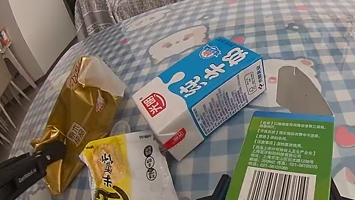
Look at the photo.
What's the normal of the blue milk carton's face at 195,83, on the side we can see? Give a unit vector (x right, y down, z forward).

x=-0.38, y=-0.66, z=-0.64

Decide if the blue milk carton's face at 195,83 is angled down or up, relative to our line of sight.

up

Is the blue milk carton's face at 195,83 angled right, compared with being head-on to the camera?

no

